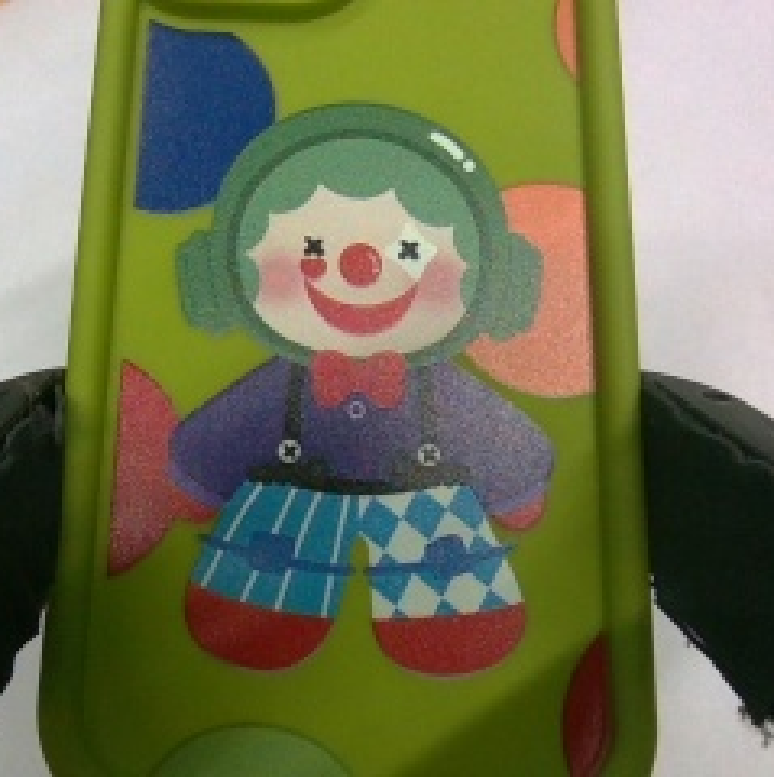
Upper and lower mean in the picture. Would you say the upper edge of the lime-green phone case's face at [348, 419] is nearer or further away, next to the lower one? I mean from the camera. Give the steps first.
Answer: Normal (right, down, forward): [0.14, -0.18, -0.97]
Result: further away
